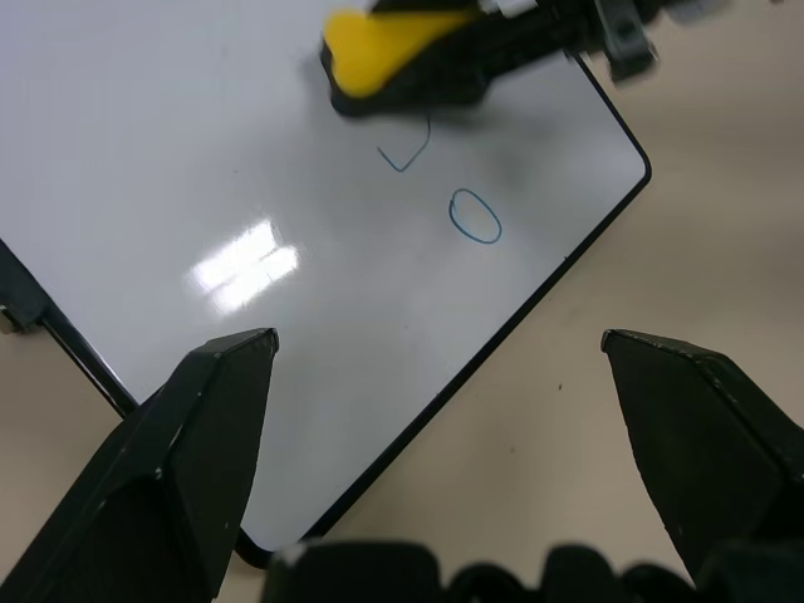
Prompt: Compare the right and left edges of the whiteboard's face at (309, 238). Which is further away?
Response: the right edge

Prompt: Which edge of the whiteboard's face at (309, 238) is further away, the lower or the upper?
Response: the upper edge

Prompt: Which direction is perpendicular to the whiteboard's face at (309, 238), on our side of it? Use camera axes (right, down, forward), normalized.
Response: [0.47, -0.24, -0.85]

